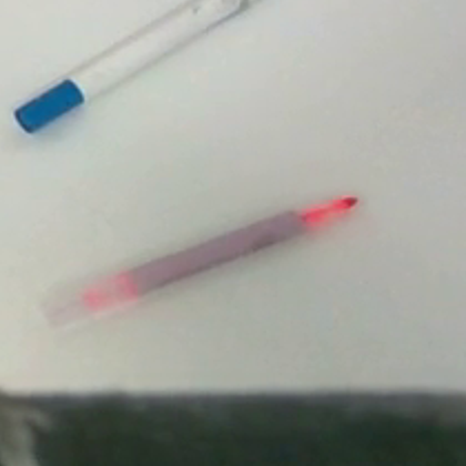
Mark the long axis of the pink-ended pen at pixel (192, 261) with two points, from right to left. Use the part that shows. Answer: (357, 199) and (47, 316)
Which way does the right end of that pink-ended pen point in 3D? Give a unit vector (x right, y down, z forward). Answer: [0.87, -0.42, 0.26]
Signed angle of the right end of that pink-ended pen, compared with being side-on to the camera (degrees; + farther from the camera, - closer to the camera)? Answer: 13
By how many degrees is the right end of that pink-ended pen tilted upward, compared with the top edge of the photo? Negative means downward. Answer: 21
